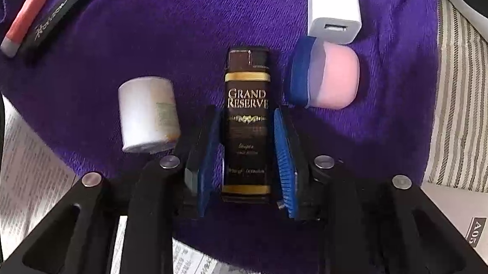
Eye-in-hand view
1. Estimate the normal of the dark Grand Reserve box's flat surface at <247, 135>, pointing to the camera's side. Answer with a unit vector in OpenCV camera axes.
(-0.07, -0.09, -0.99)
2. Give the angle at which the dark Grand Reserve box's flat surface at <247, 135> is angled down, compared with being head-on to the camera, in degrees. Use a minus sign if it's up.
-6
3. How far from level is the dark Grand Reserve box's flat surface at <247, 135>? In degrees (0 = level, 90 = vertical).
1 deg.
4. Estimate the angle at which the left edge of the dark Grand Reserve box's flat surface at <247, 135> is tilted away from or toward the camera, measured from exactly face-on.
3 deg away.
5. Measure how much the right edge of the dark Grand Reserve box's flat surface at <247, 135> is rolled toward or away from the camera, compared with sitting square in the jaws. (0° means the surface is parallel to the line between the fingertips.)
3 deg toward.
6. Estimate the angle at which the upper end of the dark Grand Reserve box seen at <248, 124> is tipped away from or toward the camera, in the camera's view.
9 deg away.
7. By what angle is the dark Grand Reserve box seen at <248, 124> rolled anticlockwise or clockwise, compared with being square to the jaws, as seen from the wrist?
3 deg clockwise.
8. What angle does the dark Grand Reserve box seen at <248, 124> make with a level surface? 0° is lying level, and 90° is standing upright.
1 deg.
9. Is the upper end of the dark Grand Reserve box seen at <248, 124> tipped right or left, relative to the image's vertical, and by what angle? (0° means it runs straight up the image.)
2 deg right.
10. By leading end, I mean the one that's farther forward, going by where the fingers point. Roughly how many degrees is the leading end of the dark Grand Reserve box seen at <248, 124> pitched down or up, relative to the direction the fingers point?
50 deg up.
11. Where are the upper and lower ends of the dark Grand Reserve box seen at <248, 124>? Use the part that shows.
<250, 46> and <245, 202>
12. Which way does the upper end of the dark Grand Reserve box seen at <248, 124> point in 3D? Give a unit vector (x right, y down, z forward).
(0.04, -1.00, 0.09)
